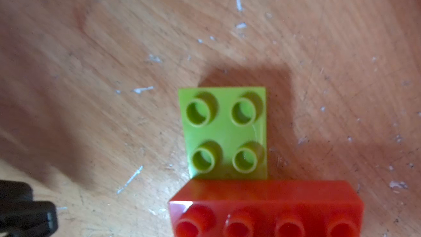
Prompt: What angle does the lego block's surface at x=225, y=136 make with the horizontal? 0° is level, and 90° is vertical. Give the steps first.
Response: Normal (right, down, forward): [-0.27, 0.05, -0.96]
Up: [-0.30, 0.11, -0.95]
Result: 4°.

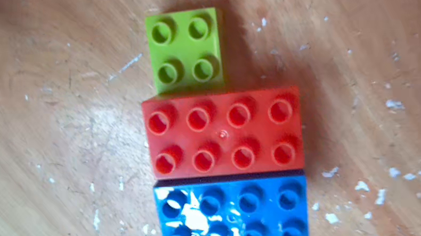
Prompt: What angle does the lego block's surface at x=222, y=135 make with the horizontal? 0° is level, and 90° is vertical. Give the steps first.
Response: Normal (right, down, forward): [-0.23, 0.14, -0.96]
Up: [-0.20, 0.20, -0.96]
Result: 4°.

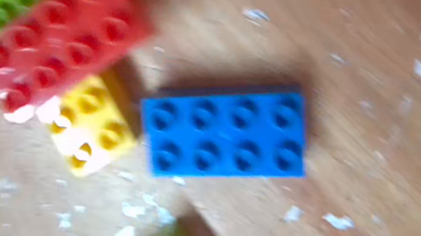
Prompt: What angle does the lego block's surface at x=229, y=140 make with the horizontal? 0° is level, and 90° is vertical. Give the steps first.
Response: Normal (right, down, forward): [-0.10, 0.16, -0.98]
Up: [-0.13, 0.26, -0.96]
Result: 7°.

